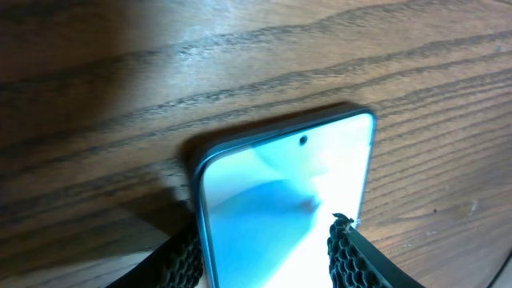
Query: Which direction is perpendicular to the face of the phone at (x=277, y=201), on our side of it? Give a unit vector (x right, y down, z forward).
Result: [0.43, 0.37, -0.82]
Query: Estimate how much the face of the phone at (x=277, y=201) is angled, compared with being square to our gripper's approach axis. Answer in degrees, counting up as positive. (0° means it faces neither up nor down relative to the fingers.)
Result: 2
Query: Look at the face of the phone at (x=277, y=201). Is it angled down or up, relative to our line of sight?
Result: Down
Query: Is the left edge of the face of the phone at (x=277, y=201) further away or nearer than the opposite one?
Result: Nearer
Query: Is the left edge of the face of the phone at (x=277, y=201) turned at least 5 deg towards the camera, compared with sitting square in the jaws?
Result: Yes
